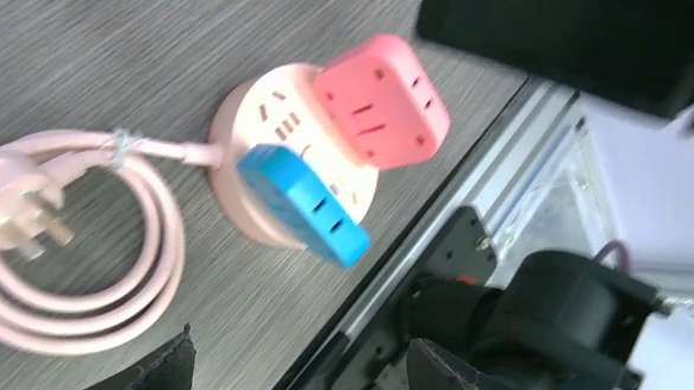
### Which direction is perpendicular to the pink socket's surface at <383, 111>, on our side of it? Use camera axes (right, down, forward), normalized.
(-0.48, 0.68, -0.56)

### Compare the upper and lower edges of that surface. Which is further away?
lower

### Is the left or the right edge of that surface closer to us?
right

